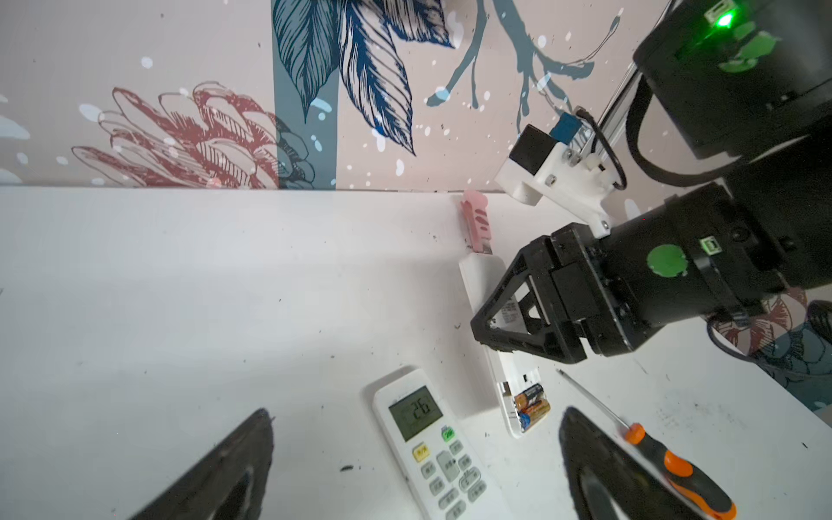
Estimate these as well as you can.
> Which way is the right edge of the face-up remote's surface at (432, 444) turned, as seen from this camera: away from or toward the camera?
Away.
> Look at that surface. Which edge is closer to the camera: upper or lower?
Lower.
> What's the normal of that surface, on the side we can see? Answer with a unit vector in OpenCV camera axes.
(0.26, -0.74, -0.62)
